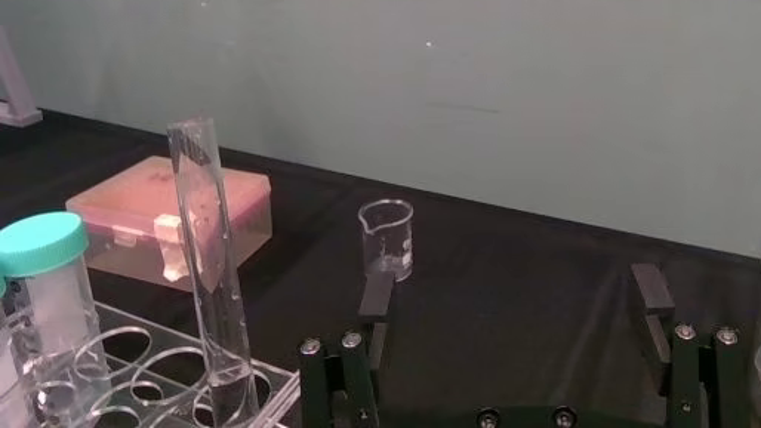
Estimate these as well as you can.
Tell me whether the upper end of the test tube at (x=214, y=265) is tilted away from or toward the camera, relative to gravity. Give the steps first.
Ends: upper (x=193, y=119); lower (x=237, y=426)
Axis, lower to upper (right, down, forward): x=-0.10, y=-0.93, z=-0.36
Up: x=-0.06, y=-0.85, z=-0.53
Result: Away.
